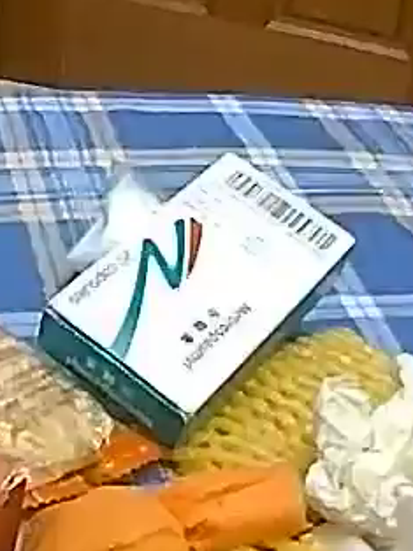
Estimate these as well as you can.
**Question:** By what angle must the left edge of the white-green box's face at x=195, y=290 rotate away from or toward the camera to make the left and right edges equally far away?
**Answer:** turn it 17° away from the camera

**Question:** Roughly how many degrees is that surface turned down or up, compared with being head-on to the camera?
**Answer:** 39° up

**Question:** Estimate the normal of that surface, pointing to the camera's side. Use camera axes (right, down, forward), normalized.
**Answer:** x=0.24, y=-0.62, z=-0.74

